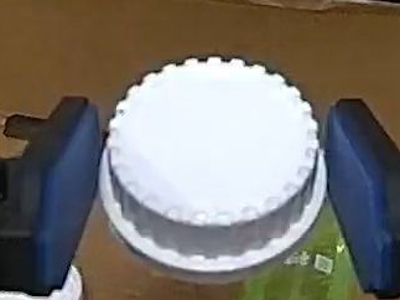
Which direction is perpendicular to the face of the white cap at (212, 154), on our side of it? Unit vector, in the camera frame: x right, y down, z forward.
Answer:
x=-0.08, y=-0.60, z=-0.80
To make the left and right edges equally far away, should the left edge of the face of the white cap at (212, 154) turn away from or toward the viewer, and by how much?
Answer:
Turn it 5° toward the viewer
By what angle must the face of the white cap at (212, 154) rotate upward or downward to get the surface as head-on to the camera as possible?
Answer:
Turn it 36° down
